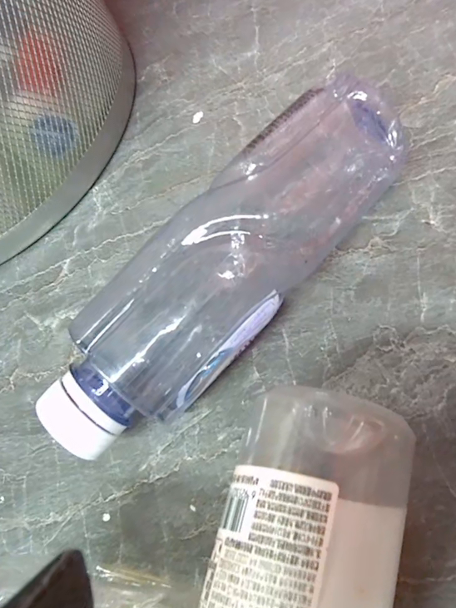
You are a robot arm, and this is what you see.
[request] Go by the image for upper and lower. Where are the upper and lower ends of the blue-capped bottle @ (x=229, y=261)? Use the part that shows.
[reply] (x=380, y=94) and (x=61, y=445)
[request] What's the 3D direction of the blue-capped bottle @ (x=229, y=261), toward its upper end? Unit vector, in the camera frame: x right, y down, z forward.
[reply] [0.68, -0.73, 0.04]
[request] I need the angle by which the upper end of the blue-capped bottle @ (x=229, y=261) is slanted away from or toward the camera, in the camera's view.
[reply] Away by 6 degrees
